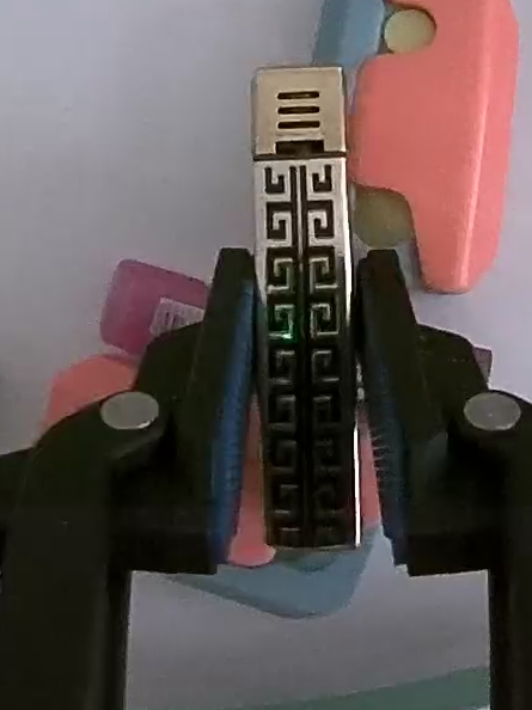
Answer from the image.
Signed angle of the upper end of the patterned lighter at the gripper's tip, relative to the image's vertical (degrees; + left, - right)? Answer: 1
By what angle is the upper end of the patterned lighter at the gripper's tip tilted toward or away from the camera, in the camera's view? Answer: 3 degrees toward
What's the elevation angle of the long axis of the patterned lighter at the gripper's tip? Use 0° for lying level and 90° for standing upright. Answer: 4 degrees
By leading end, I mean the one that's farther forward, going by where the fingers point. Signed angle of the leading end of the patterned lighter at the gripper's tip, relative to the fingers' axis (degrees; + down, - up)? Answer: -60
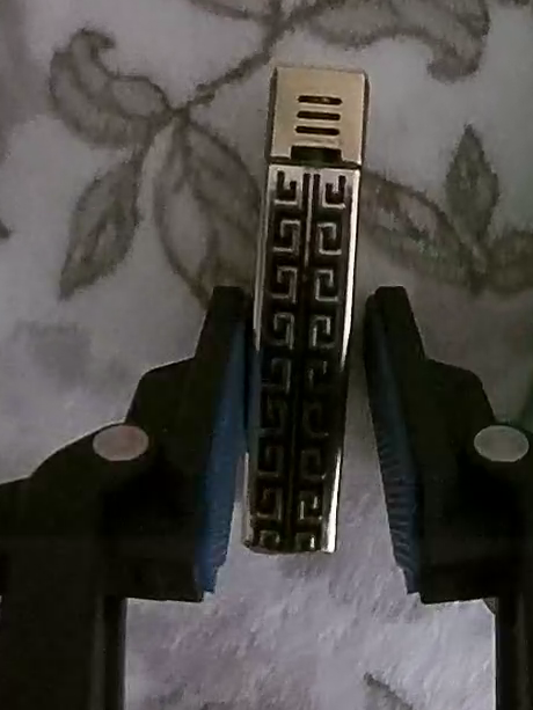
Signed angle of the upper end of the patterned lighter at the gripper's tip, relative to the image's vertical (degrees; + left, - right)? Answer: -5
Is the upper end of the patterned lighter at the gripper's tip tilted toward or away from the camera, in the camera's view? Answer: toward
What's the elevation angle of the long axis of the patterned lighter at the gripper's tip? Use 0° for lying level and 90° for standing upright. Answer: 5 degrees
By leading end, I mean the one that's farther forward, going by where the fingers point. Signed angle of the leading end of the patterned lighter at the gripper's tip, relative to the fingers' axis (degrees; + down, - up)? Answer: -70
